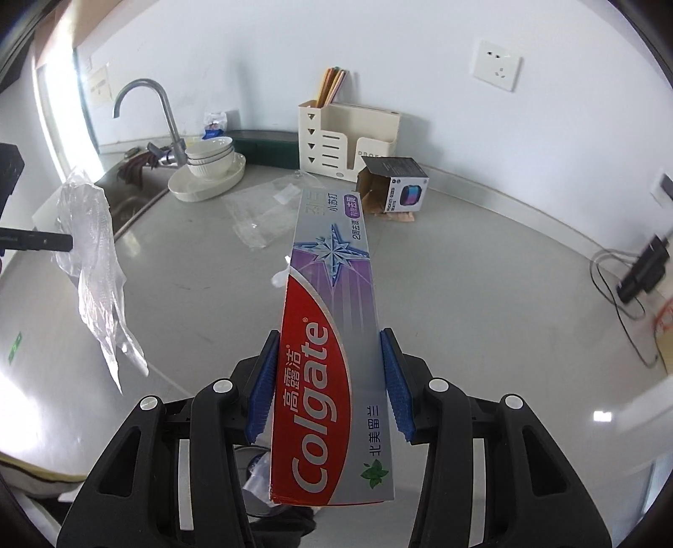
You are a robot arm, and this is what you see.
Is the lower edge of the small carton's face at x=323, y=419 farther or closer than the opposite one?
closer
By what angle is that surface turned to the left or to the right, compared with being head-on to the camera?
to the right by 8°
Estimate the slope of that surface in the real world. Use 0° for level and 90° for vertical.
9°
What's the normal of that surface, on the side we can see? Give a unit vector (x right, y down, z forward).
x=0.19, y=-0.66, z=-0.73
